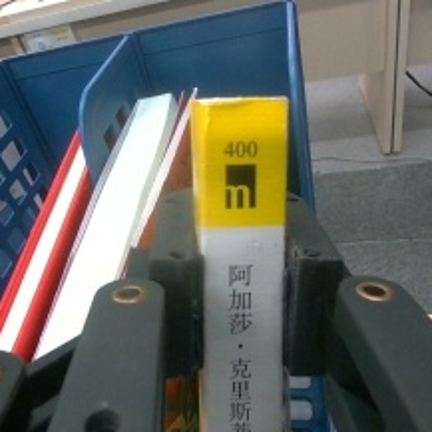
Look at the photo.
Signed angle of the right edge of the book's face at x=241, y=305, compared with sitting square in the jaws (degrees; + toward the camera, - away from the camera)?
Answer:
0
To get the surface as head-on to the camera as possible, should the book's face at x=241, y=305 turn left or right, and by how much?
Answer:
Turn it left by 7 degrees
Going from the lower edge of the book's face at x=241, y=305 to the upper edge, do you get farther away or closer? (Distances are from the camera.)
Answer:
Closer
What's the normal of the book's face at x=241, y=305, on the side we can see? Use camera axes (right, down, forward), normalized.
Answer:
[0.07, 0.23, -0.97]
